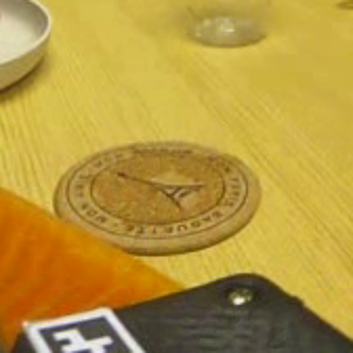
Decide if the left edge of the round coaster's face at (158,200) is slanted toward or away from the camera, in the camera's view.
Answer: Toward.
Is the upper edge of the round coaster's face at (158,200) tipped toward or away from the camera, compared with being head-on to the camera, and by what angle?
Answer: 51 degrees away.
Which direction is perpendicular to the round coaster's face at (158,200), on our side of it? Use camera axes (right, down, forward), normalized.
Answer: [0.14, -0.79, -0.59]
